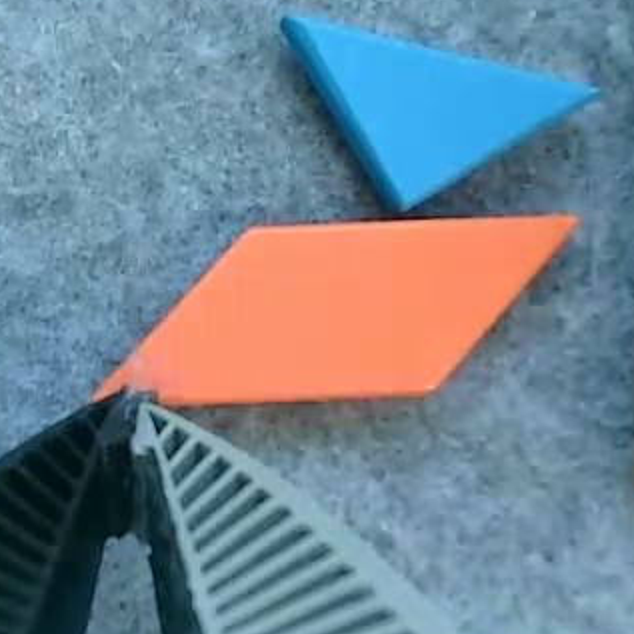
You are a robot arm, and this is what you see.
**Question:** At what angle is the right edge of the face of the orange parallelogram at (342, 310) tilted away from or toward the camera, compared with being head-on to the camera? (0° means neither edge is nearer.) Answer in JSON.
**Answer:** {"direction": "away", "degrees": 10}

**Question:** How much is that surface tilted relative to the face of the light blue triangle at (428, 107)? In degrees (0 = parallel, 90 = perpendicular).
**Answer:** 3 deg

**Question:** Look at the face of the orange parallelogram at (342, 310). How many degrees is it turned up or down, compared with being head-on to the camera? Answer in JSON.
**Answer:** {"direction": "up", "degrees": 4}

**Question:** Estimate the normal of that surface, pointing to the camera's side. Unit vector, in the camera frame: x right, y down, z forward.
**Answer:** (0.15, -0.06, -0.99)

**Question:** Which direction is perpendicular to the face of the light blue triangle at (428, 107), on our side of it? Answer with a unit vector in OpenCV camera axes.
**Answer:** (0.14, 0.00, -0.99)

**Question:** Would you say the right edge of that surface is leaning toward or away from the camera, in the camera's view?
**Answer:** away

